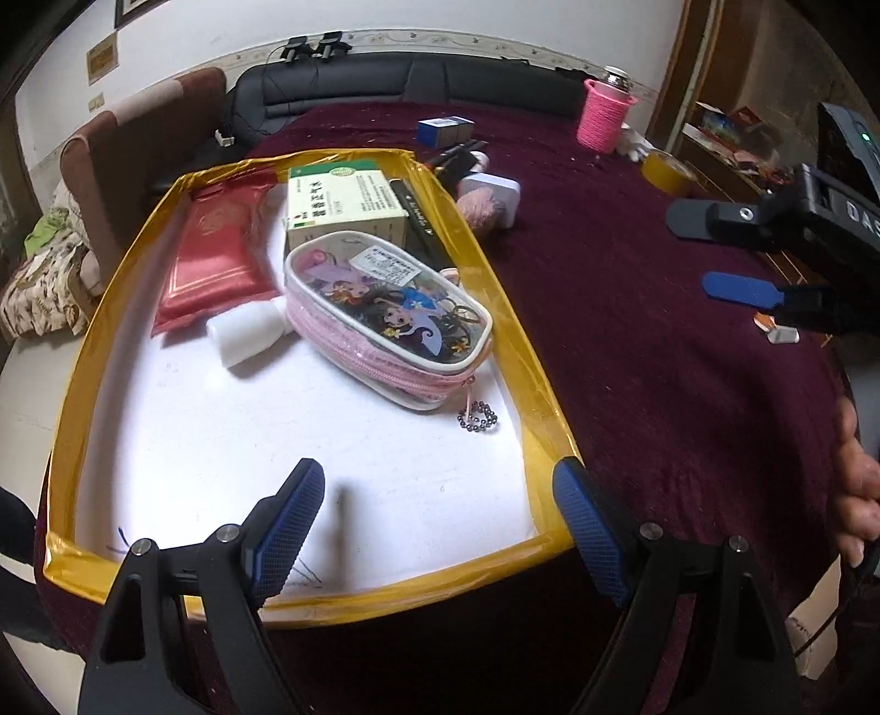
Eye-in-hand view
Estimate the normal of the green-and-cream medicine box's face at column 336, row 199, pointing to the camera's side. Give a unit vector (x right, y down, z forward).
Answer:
(0.17, -0.58, -0.80)
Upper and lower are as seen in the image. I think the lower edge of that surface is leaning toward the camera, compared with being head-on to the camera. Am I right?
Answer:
yes
